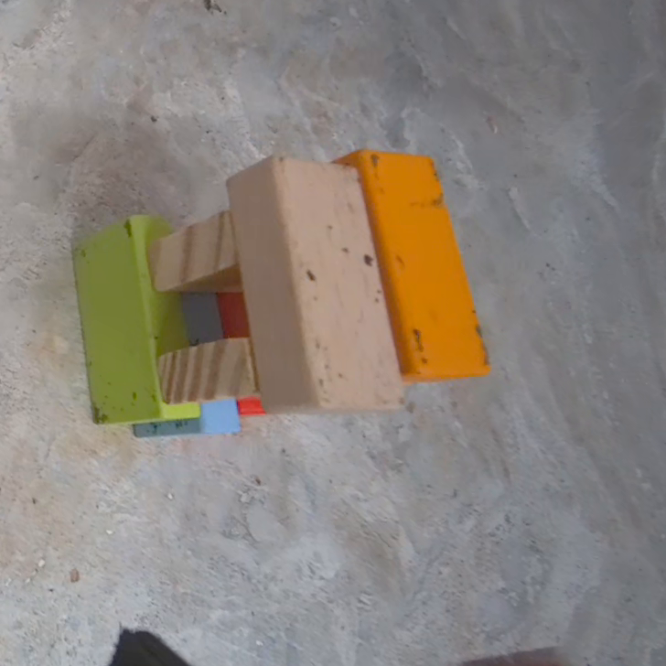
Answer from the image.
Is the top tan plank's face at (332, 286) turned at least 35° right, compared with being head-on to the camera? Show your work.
Normal (right, down, forward): x=0.80, y=-0.21, z=-0.56
Result: yes
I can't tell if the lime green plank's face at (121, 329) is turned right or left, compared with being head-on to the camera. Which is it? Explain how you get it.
Normal (right, down, forward): x=-0.54, y=-0.01, z=-0.84
Result: left
